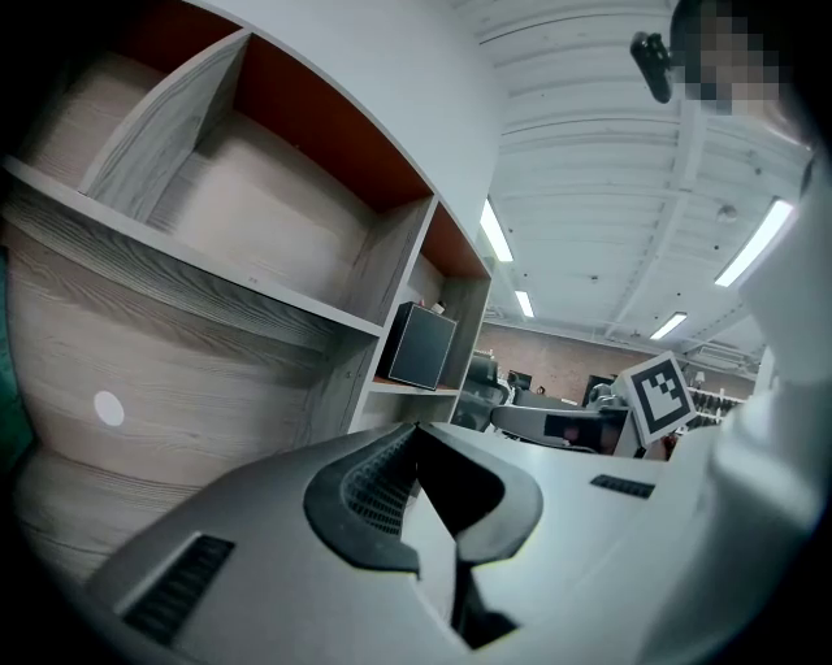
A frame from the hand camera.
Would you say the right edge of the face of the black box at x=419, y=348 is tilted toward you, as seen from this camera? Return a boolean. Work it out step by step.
Normal (right, down, forward): [0.40, 0.03, -0.91]
Result: False
